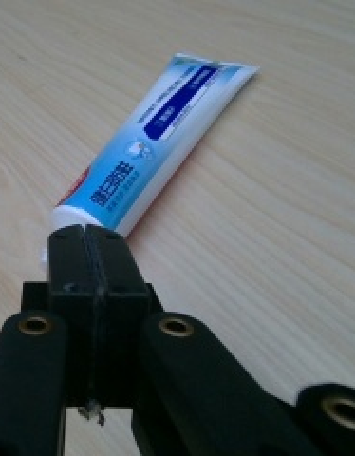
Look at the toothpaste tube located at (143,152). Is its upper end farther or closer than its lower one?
farther
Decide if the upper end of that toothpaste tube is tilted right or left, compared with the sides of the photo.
right
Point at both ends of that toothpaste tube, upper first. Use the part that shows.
(228,46) and (71,243)
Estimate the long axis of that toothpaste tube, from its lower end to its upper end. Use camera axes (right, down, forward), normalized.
[0.39, -0.65, 0.65]
